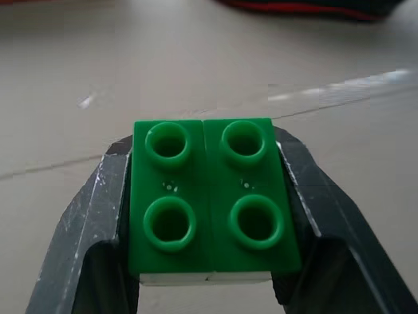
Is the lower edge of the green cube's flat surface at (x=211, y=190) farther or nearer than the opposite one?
Nearer.
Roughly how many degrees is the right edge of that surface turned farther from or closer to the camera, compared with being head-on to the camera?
6 deg farther from the camera.
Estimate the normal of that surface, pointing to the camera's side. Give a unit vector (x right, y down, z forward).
x=0.10, y=-0.37, z=-0.92
